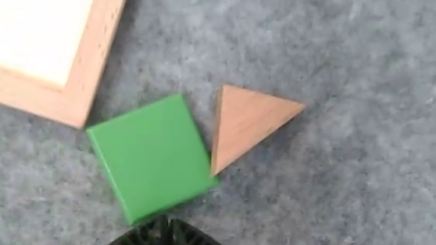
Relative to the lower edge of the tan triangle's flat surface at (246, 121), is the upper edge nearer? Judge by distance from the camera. No
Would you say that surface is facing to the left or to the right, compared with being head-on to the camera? Right
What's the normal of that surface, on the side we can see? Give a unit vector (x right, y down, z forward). x=0.27, y=-0.16, z=-0.95
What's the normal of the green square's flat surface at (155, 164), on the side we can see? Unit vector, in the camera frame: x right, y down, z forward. x=0.29, y=-0.13, z=-0.95
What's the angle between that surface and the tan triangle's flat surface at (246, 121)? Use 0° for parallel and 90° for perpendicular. 2°
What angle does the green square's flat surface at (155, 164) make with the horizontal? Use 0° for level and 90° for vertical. 2°
